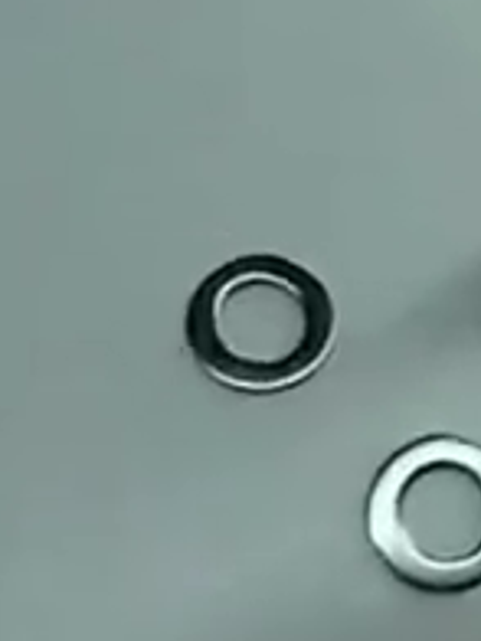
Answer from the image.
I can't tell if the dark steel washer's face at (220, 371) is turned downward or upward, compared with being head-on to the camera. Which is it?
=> Upward
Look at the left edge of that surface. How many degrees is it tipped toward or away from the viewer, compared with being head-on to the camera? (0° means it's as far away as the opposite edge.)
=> Away from the viewer by 3 degrees
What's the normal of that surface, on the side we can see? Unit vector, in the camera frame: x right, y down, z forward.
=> (-0.02, -0.41, -0.91)
